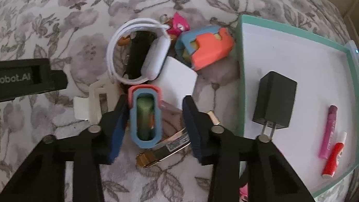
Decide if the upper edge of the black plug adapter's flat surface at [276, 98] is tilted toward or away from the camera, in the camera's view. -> Away
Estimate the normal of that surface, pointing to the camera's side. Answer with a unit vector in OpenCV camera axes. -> [0.01, -0.16, -0.99]
